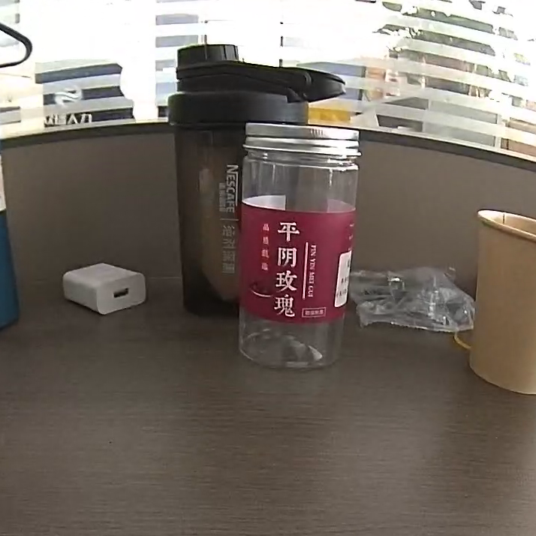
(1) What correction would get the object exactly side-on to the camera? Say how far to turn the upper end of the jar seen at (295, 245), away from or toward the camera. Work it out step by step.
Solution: Ends: upper (298, 124); lower (290, 368)
Axis, lower to upper (right, down, forward): x=0.03, y=-0.98, z=-0.21
Result: Turn it away from the camera by 10°.
